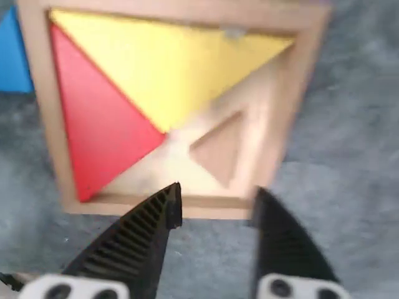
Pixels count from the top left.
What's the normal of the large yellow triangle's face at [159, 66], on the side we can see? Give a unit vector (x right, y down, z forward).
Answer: [0.01, 0.53, -0.85]
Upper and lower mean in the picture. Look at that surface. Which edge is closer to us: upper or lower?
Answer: Upper.
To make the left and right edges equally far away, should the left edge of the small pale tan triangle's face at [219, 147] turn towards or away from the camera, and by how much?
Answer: 0 deg.
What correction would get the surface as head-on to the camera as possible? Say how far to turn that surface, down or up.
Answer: Turn it 28 deg up.
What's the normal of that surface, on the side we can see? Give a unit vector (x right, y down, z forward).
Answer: [-0.07, 0.48, -0.87]
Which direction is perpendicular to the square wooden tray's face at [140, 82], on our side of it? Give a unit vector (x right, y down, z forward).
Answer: [0.01, 0.54, -0.84]
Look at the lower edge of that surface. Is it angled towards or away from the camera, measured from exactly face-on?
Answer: Away.
